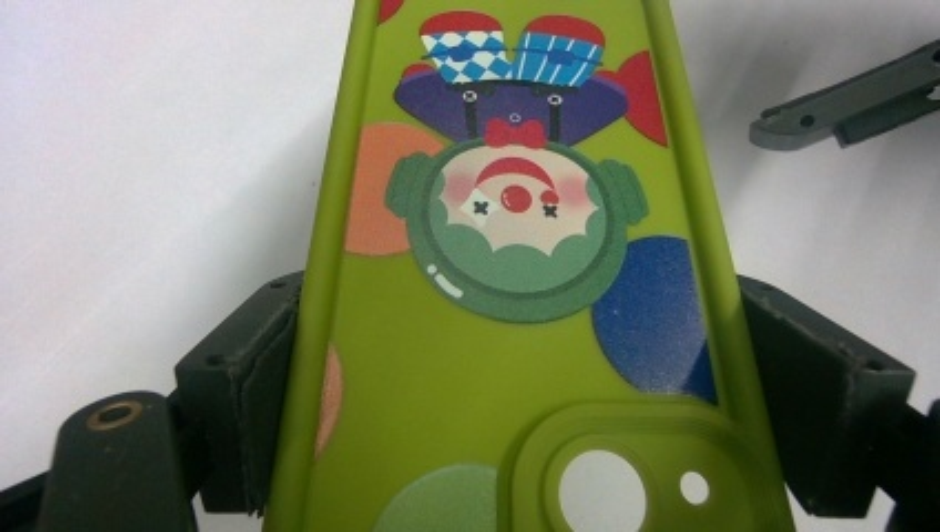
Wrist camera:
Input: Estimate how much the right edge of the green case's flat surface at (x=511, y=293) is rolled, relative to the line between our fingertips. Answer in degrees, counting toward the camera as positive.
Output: 1
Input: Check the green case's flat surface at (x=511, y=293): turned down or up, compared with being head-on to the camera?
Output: Up.
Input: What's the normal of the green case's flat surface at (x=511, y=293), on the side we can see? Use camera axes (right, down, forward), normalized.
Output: (-0.02, -0.39, -0.92)
